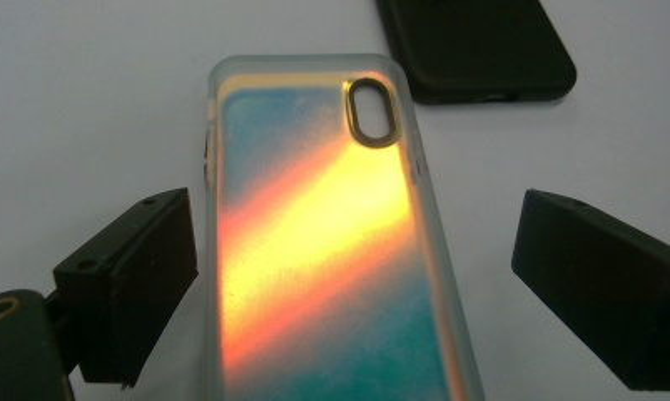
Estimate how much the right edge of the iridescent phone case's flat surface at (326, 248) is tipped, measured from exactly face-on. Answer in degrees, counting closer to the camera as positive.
-7
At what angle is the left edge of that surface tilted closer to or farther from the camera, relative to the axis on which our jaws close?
6 deg closer to the camera
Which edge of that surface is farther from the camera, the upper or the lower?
The upper edge
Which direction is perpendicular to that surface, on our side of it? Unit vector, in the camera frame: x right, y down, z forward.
x=0.14, y=-0.40, z=-0.91
